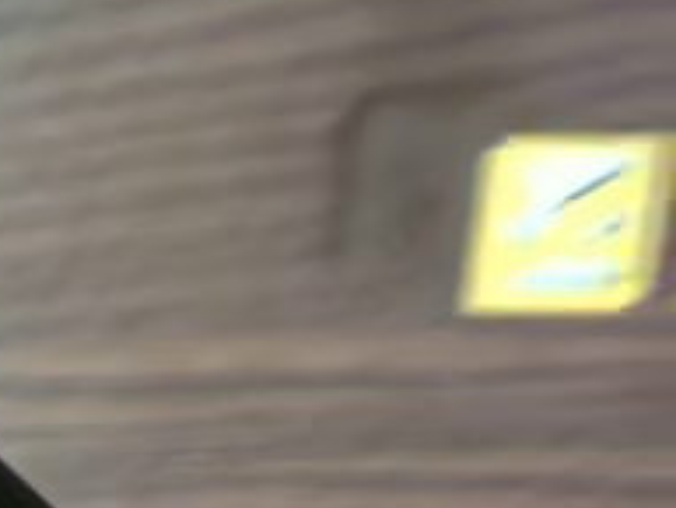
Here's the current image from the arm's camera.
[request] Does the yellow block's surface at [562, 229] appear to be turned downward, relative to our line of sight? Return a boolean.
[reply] True
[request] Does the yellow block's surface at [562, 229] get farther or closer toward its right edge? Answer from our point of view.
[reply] Farther.
